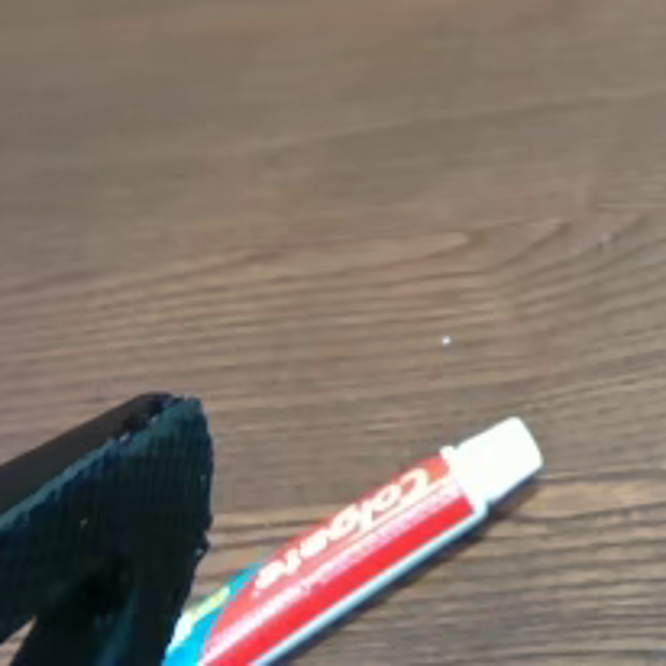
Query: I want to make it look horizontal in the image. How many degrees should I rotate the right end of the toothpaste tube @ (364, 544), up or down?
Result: Turn it down by 30 degrees
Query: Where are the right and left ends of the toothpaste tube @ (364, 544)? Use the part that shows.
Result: (535, 444) and (165, 661)
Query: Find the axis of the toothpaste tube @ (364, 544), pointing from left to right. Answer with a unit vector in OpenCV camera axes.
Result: (0.90, -0.44, 0.03)
